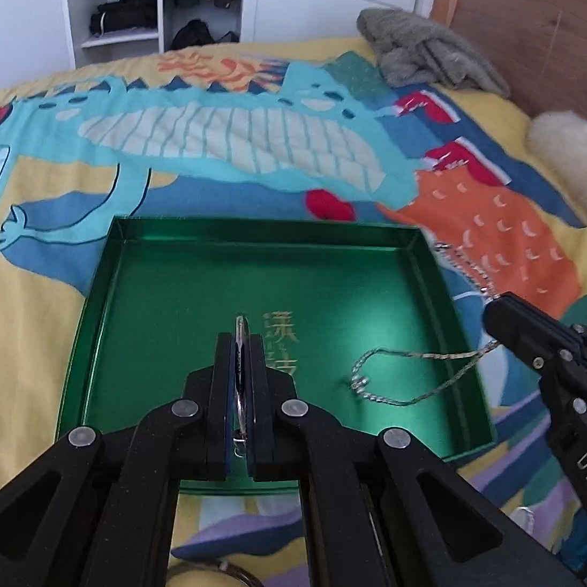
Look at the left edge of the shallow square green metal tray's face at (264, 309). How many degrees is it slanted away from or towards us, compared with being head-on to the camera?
7° towards
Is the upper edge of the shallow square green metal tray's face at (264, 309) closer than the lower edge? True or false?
false
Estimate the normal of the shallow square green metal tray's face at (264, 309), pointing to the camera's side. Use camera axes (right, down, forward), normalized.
x=0.18, y=-0.56, z=-0.81
